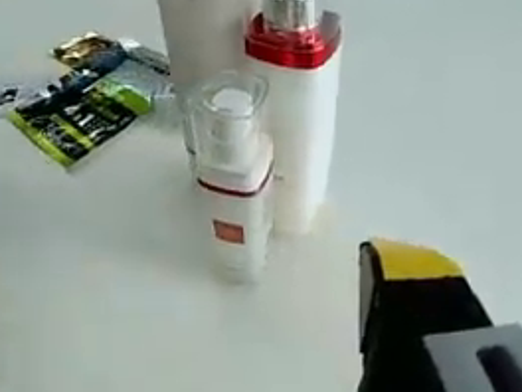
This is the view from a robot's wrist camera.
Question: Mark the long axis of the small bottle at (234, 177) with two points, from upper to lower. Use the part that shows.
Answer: (222, 72) and (244, 281)

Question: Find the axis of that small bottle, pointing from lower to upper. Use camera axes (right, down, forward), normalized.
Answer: x=-0.05, y=-0.73, z=-0.68

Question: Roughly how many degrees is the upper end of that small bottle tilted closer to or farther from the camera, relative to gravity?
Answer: farther from the camera by 8 deg

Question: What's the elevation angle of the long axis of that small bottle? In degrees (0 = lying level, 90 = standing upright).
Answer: 82 deg

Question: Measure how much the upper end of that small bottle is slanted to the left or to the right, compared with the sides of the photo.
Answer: to the left by 6 deg

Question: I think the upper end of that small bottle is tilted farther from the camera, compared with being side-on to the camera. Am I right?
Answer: no

